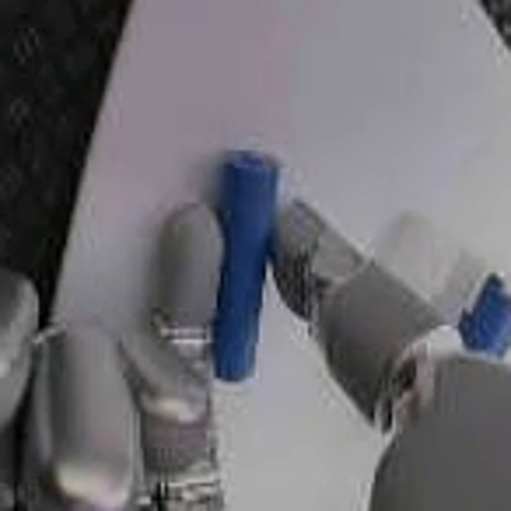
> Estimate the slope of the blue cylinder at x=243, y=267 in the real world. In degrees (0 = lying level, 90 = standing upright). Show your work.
Ends: upper x=253, y=152; lower x=233, y=380
Axis, lower to upper (right, down, forward): (0.11, -0.90, -0.41)
Up: (0.50, 0.38, -0.78)
Result: 2 degrees
